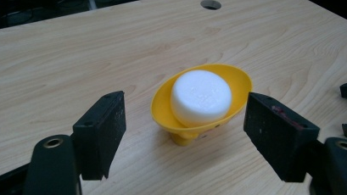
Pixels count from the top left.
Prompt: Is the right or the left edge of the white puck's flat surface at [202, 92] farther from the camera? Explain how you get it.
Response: Normal (right, down, forward): (0.07, -0.58, -0.81)
Result: Right

